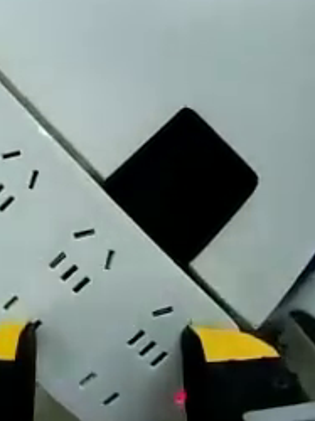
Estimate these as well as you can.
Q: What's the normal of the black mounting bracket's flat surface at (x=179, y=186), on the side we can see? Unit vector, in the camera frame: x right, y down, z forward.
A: [0.20, -0.12, -0.97]
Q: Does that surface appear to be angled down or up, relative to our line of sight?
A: Up
